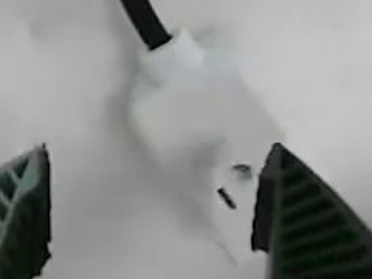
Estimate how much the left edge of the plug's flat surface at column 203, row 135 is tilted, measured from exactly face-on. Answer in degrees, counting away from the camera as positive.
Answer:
-6
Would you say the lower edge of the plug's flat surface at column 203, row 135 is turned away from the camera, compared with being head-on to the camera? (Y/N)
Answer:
Y
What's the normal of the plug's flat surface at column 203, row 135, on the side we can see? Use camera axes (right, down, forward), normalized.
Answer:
[0.05, 0.67, -0.74]
